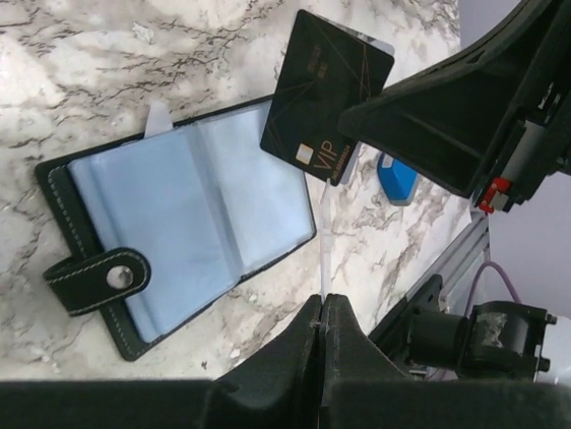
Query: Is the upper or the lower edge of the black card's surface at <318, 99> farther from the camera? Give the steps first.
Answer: Normal (right, down, forward): x=-0.36, y=0.51, z=-0.78
Result: Lower.
